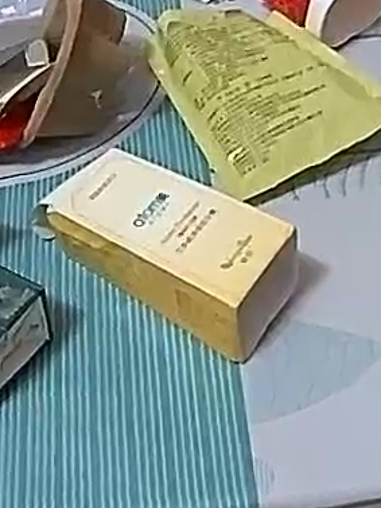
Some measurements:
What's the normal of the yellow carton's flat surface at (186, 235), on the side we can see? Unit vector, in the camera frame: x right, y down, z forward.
x=-0.17, y=-0.60, z=-0.79
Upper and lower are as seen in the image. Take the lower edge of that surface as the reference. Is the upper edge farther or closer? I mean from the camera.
Farther.
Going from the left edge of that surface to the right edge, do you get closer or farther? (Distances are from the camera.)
Closer.
